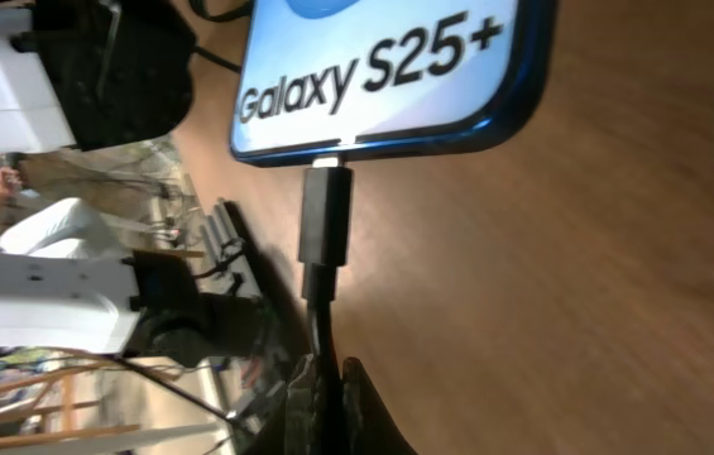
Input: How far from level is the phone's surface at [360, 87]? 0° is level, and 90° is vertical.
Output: 5°
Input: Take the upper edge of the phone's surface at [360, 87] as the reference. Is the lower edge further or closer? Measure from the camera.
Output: closer
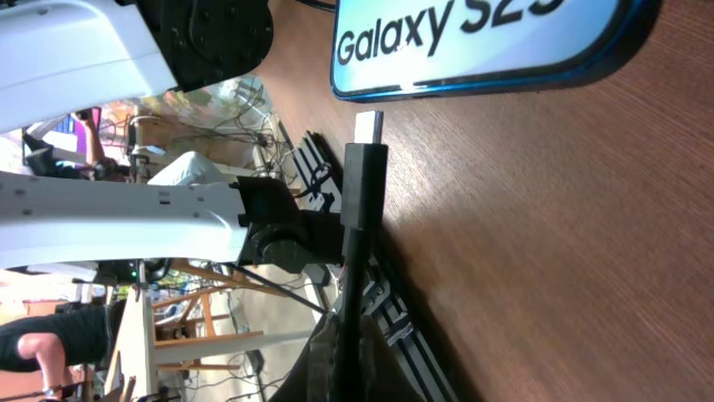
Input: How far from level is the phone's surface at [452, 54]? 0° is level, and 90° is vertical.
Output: 7°
